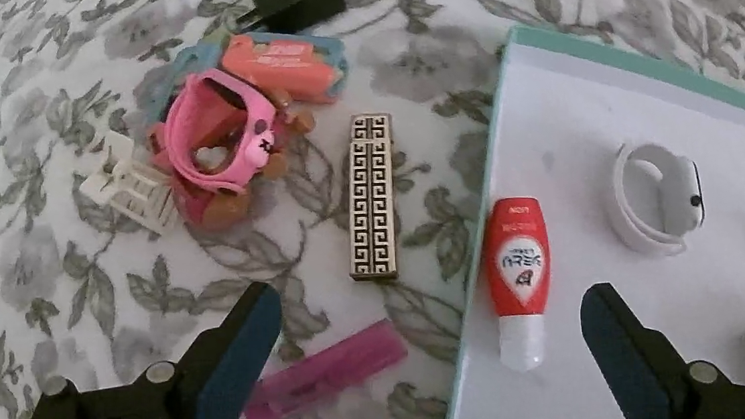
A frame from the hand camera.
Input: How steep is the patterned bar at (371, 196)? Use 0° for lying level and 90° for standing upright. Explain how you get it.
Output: Ends: upper (369, 112); lower (375, 280)
Axis, lower to upper (right, down, forward): (-0.03, -0.95, 0.31)
Up: (-0.08, -0.31, -0.95)
Result: 0°
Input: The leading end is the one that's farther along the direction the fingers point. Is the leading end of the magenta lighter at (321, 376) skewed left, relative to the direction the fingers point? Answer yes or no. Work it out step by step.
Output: Ends: right (399, 334); left (242, 413)
Axis, left to right (right, down, forward): (0.88, -0.47, 0.11)
Fingers: (0.12, -0.34, 0.93)
Result: no
